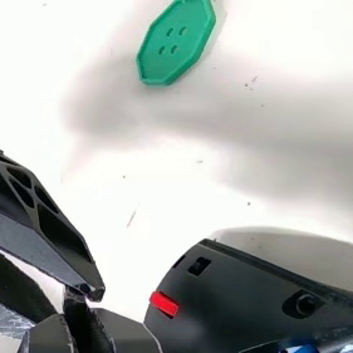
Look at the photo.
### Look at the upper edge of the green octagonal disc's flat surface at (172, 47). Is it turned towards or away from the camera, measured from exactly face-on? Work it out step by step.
Normal (right, down, forward): [-0.69, -0.31, -0.65]
Result: Away from the camera.

